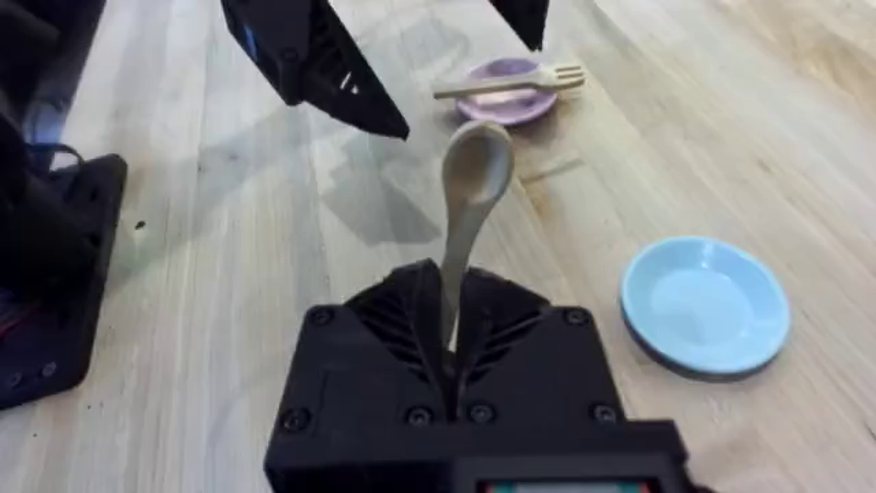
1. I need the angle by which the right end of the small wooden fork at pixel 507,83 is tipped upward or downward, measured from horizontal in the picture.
7° upward
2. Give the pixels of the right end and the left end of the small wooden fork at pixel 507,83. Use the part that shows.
583,74 and 433,92
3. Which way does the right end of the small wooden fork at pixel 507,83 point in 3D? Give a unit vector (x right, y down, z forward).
x=0.99, y=-0.07, z=-0.16
